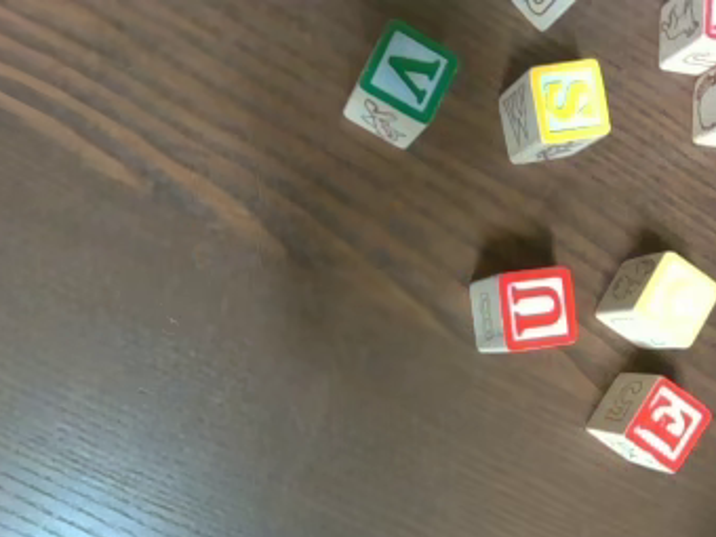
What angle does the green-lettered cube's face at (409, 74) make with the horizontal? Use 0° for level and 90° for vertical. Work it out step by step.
Normal (right, down, forward): x=0.18, y=-0.13, z=-0.97
Up: x=0.20, y=-0.13, z=-0.97
Result: 1 deg

